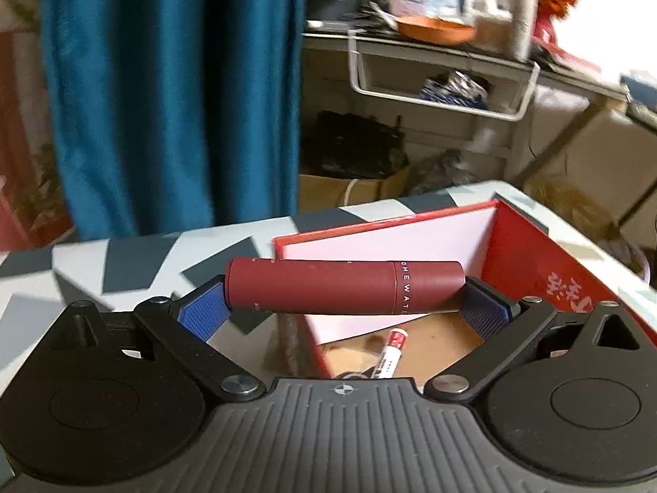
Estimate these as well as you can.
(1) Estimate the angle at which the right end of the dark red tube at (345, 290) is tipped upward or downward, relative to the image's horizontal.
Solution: downward by 2°
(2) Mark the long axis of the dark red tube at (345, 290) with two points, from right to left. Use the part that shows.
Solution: (466, 290) and (224, 282)
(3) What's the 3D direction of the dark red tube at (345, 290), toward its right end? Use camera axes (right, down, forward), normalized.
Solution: [1.00, 0.04, -0.02]
